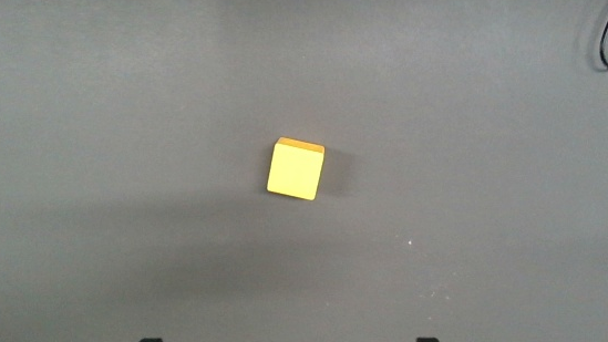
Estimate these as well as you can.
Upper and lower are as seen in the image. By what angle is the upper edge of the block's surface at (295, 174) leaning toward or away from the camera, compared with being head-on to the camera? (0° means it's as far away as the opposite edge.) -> toward by 12 deg
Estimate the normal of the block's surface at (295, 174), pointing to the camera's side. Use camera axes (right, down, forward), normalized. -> (-0.02, 0.20, -0.98)
